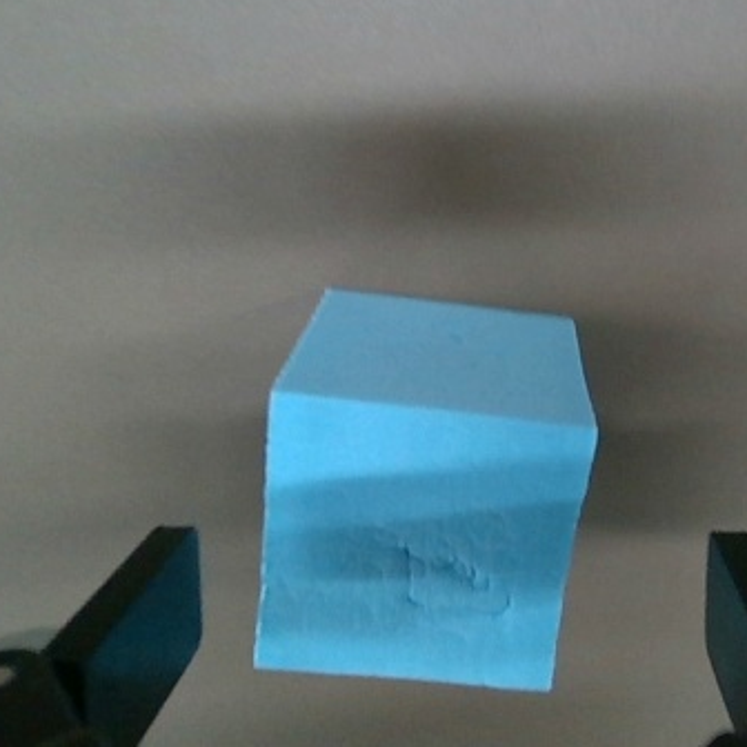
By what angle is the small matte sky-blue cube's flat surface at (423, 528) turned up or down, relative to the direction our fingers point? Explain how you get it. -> Normal (right, down, forward): [-0.10, 0.36, -0.93]
Fingers: [0.15, -0.26, 0.95]
Result: Down by 7°
